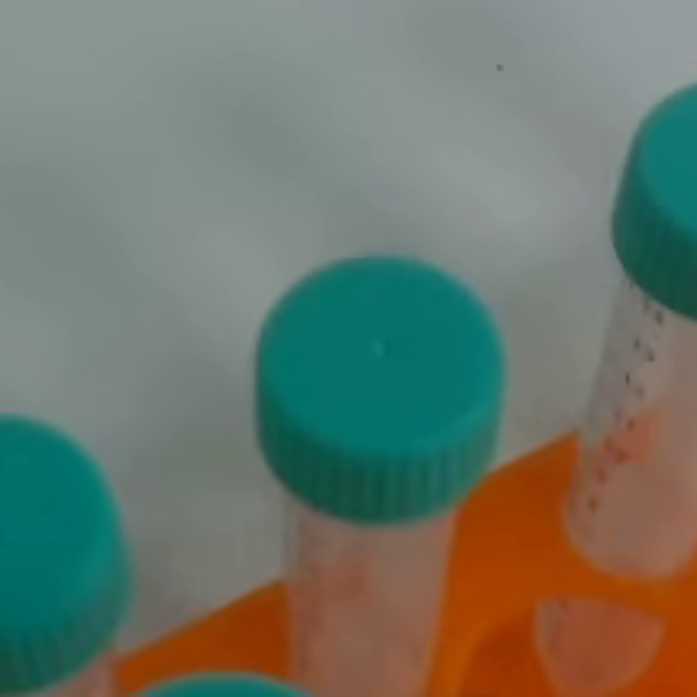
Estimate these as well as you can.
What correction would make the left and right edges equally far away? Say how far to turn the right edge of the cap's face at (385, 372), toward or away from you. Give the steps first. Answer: Normal (right, down, forward): [-0.05, -0.63, -0.78]
Result: turn it 3 deg away from me
